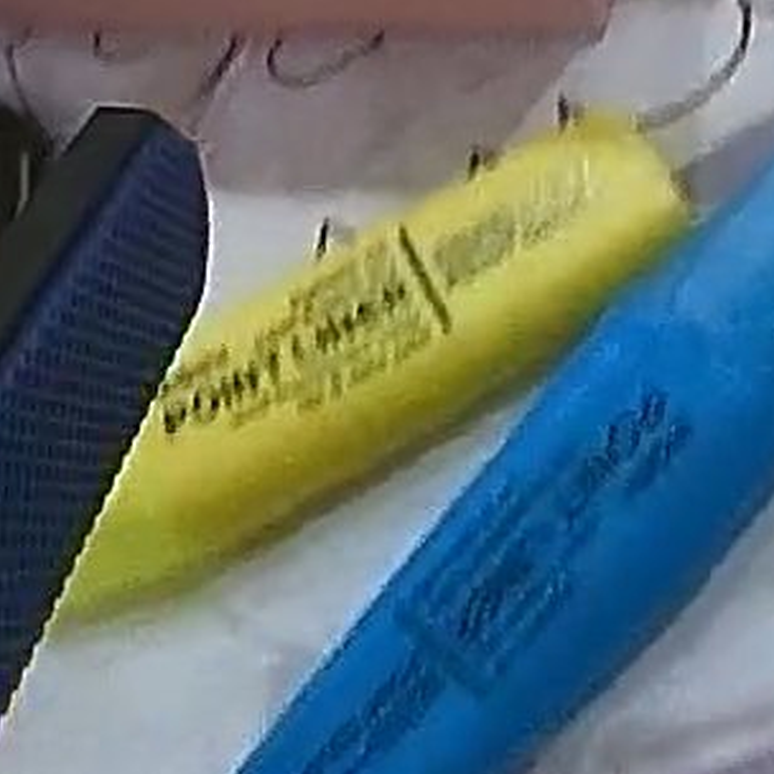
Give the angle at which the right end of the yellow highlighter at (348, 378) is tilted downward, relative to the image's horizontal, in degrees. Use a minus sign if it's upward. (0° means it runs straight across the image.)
-36
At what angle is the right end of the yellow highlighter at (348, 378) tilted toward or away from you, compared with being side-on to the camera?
13 degrees toward
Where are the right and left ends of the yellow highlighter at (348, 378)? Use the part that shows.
(656, 149) and (36, 594)
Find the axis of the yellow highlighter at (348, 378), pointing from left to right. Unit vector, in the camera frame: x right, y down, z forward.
(0.79, -0.59, -0.19)
